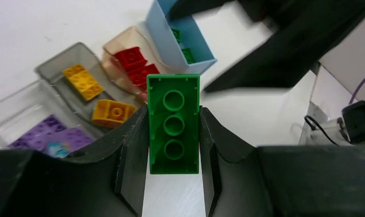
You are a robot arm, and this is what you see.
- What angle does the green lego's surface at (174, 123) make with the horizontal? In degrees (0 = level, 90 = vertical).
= 44°
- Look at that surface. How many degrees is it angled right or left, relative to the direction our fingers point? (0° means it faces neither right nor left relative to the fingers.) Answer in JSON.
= {"direction": "right", "degrees": 1}
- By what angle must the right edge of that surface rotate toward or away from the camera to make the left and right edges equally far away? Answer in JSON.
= {"turn": "away", "degrees": 2}
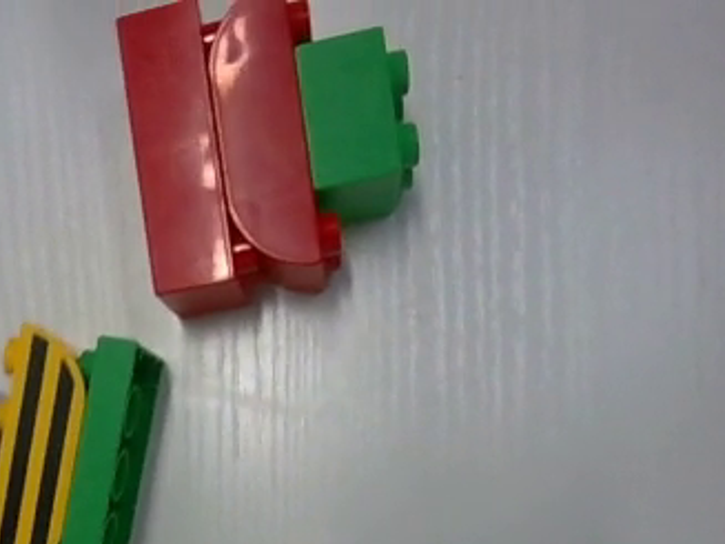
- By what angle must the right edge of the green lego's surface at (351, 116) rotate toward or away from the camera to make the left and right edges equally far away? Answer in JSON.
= {"turn": "none", "degrees": 0}
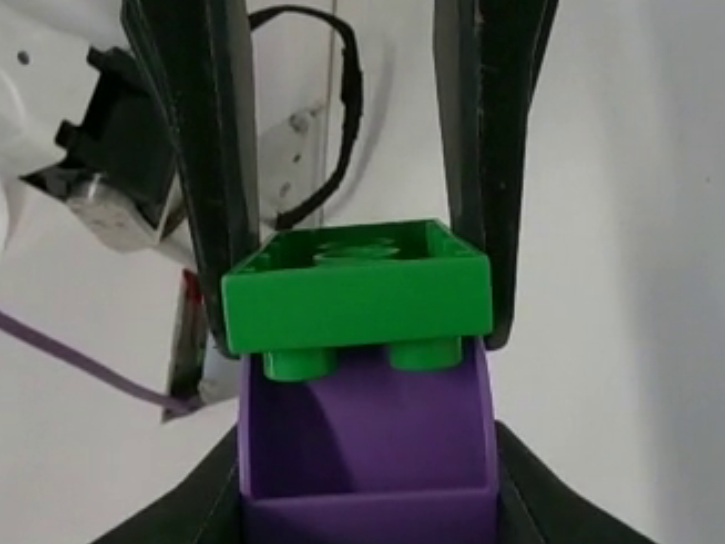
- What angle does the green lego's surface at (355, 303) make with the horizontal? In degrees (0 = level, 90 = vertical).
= 59°
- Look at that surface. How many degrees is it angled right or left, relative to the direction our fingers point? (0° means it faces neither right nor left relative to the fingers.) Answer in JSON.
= {"direction": "left", "degrees": 1}
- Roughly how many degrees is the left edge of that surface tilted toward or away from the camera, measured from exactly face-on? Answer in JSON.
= {"direction": "away", "degrees": 2}
